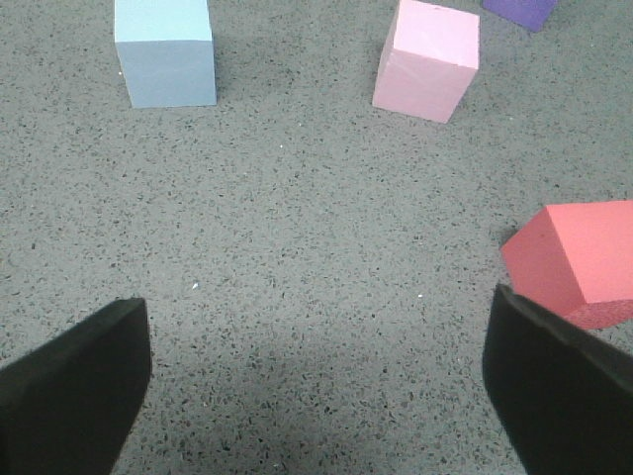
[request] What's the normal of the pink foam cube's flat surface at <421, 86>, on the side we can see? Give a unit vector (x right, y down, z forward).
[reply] (-0.21, 0.85, -0.48)
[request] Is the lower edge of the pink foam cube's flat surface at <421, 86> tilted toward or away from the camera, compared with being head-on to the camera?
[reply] Away from the camera
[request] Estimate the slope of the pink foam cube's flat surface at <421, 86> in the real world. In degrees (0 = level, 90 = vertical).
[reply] 90°
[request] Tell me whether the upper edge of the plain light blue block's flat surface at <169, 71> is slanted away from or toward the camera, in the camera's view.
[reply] Toward the camera
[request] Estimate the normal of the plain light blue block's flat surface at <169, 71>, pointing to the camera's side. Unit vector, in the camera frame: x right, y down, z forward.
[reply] (0.20, 0.88, -0.43)
